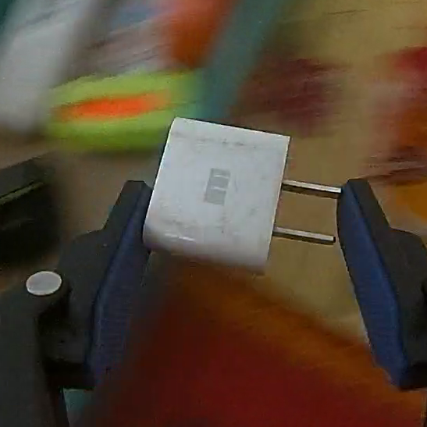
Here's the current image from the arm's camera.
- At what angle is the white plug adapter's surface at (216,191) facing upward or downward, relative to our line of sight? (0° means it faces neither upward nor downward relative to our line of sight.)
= upward by 13°
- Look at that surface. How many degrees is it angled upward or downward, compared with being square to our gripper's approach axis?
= upward by 43°
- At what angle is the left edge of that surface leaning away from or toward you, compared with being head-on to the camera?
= away from me by 3°
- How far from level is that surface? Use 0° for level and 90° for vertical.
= 9°
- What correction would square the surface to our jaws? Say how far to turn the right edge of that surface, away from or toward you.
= 0°
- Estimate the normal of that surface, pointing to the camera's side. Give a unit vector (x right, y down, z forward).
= x=-0.05, y=-0.18, z=-0.98
